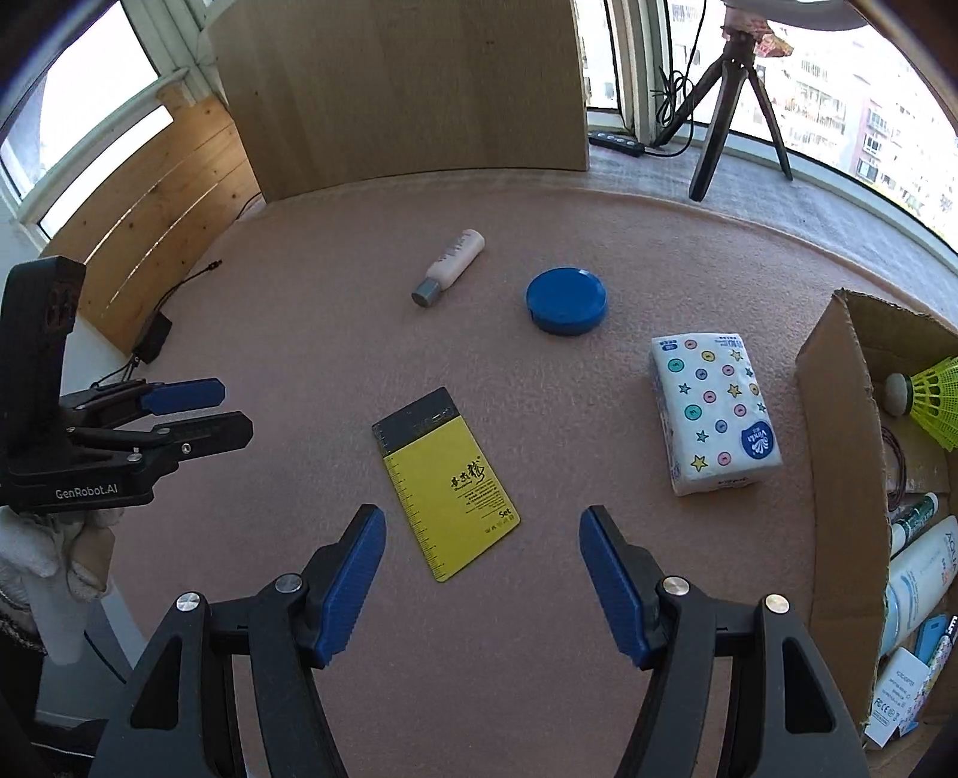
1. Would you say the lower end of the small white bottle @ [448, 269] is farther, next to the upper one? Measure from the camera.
No
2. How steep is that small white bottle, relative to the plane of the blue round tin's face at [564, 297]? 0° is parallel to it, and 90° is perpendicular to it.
2 deg
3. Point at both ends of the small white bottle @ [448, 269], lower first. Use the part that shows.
[417, 305] and [480, 233]
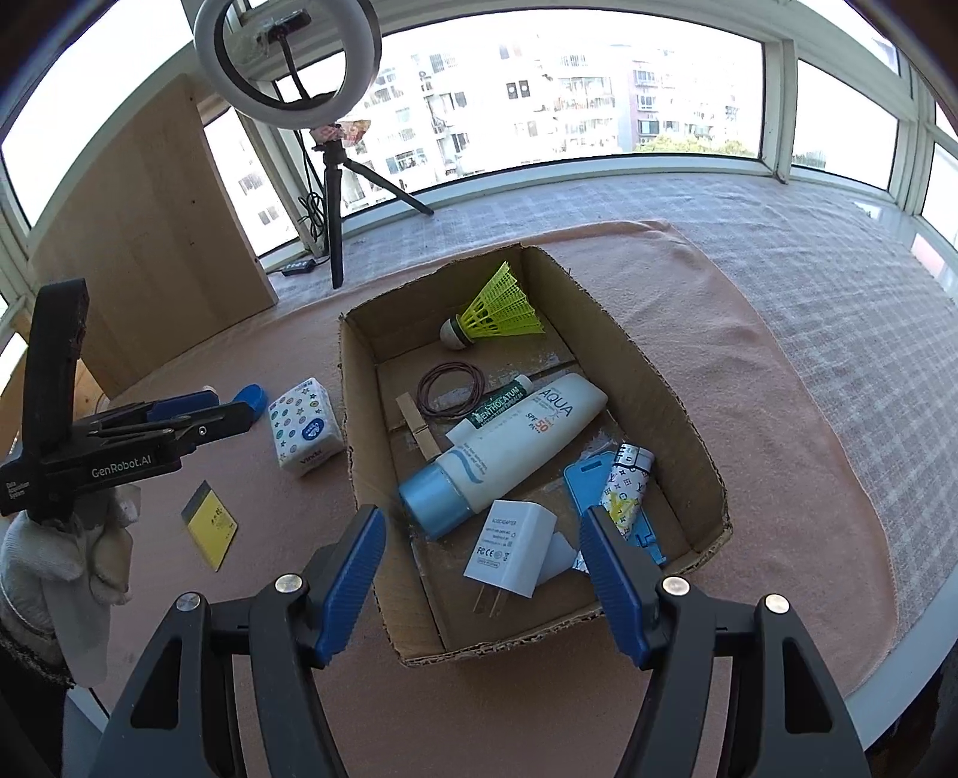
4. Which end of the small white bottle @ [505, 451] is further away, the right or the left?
The right end
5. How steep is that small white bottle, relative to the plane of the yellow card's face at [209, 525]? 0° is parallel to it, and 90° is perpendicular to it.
4 deg
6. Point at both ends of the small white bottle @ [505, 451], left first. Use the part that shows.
[412, 519] and [596, 381]
